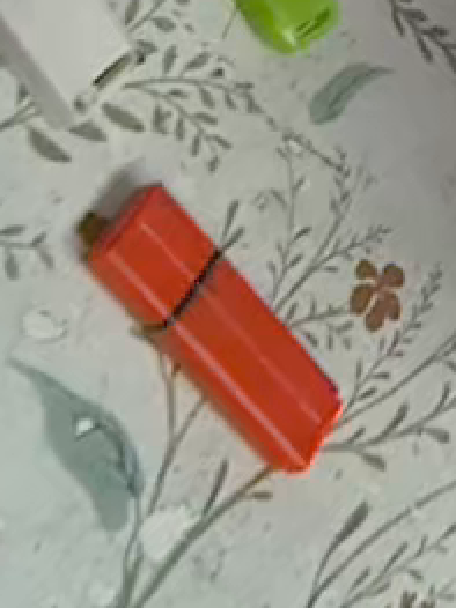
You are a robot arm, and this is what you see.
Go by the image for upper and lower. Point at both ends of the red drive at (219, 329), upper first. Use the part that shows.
(113, 208) and (324, 449)

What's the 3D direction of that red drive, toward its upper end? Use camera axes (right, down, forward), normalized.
(-0.64, -0.70, -0.32)

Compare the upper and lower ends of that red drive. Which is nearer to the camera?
The upper end

